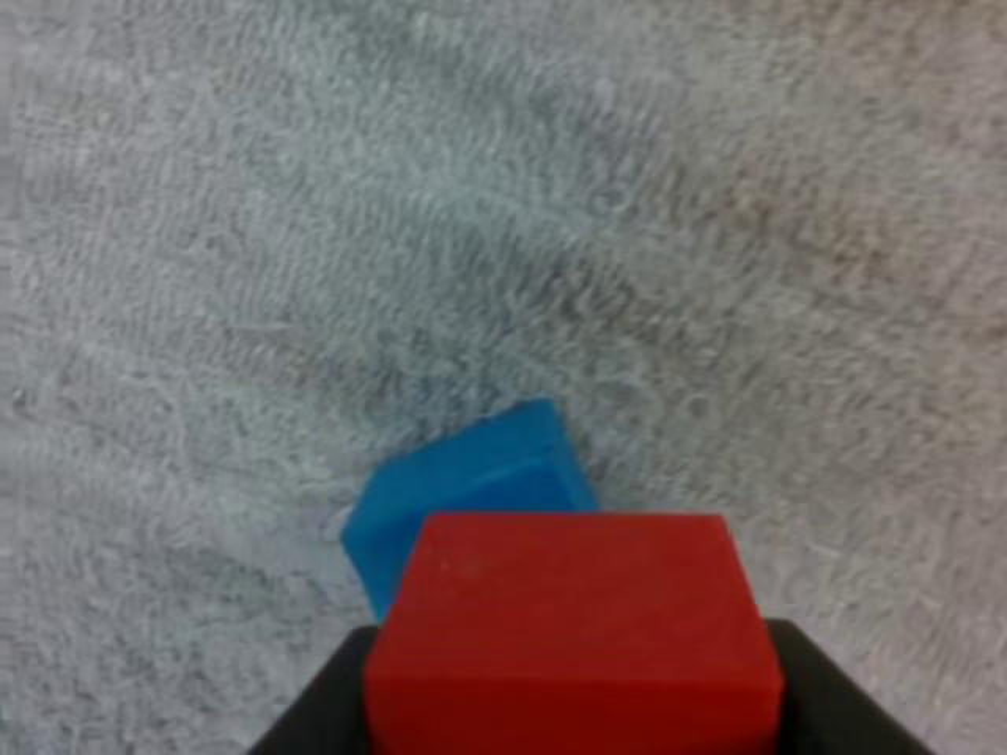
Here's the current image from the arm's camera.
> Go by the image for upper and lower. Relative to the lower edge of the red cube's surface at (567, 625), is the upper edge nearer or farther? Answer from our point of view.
Farther
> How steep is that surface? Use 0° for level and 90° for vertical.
85 degrees
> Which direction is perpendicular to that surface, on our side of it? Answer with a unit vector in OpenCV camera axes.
[-0.01, -0.94, -0.35]
